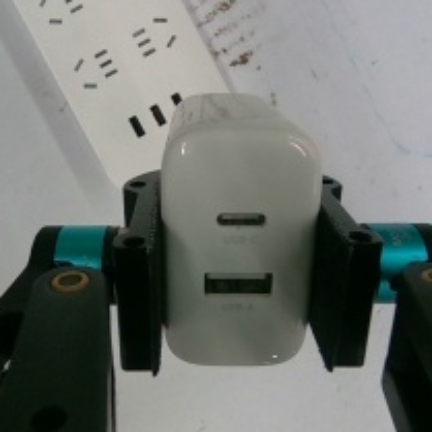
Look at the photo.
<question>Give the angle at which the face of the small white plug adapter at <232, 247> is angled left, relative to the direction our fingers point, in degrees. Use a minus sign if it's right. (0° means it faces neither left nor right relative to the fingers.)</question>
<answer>1</answer>
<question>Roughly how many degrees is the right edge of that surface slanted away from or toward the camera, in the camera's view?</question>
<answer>away by 6°</answer>
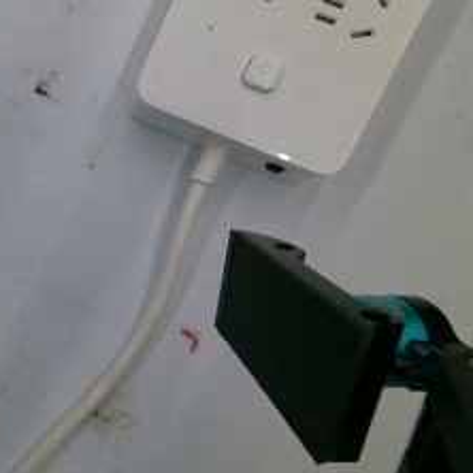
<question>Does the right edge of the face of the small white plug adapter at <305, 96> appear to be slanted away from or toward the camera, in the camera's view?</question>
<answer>away</answer>
